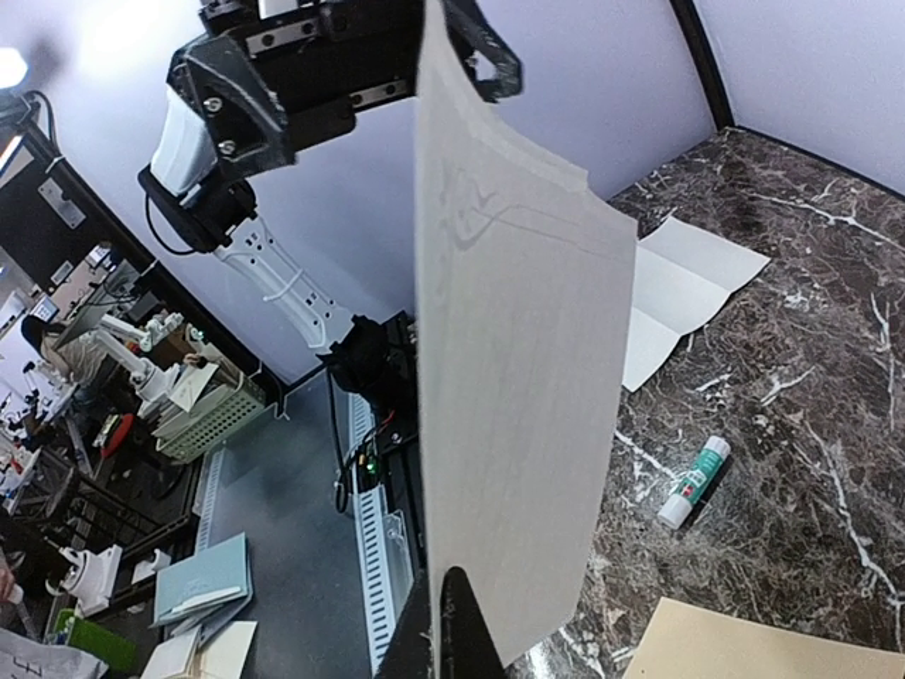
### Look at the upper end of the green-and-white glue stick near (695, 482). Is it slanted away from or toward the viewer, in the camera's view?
Away from the viewer.

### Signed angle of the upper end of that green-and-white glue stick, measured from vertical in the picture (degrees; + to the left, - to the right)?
-34

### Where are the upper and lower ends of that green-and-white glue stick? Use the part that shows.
(723, 439) and (665, 524)

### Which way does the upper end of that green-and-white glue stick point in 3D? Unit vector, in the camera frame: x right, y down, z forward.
(0.67, -0.72, 0.20)

